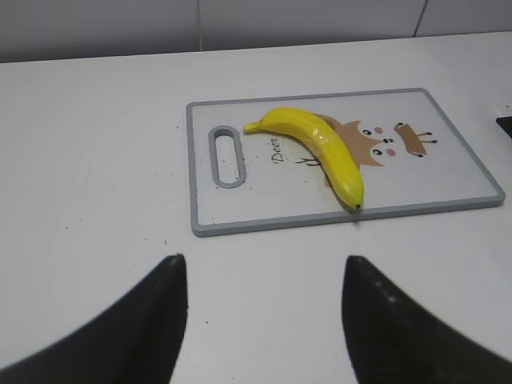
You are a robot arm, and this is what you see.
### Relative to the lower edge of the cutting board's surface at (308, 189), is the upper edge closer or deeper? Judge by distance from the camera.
deeper

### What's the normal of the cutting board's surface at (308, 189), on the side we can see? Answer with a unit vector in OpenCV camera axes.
(0.04, -0.65, -0.76)

